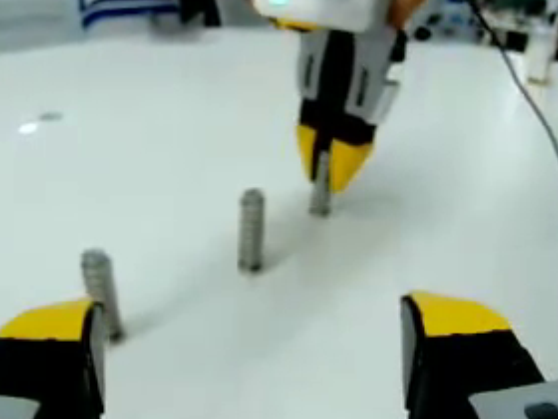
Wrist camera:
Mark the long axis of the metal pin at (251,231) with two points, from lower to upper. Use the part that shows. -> (250,272) and (253,190)
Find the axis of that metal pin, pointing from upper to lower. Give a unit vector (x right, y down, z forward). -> [-0.05, 0.87, 0.49]
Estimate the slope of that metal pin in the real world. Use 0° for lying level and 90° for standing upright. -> 88°
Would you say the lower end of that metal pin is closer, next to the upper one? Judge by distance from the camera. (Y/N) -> N
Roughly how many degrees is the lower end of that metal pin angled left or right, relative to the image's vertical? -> left by 2°
